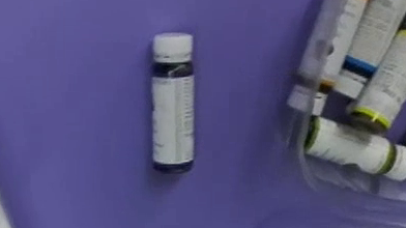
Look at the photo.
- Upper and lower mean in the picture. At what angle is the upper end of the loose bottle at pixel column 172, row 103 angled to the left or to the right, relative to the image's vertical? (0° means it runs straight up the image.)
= 0°
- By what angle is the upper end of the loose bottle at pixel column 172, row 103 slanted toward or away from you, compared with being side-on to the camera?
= toward by 8°
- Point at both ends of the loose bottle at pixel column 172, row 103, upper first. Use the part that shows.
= column 172, row 32 and column 172, row 171
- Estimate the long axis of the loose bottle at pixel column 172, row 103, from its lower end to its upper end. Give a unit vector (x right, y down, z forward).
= x=0.00, y=-0.99, z=-0.15
